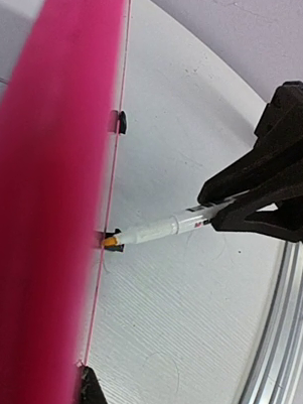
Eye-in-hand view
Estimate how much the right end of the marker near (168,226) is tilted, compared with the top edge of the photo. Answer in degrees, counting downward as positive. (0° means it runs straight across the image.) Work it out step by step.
Ends: right (233,205); left (102,245)
Result: -17

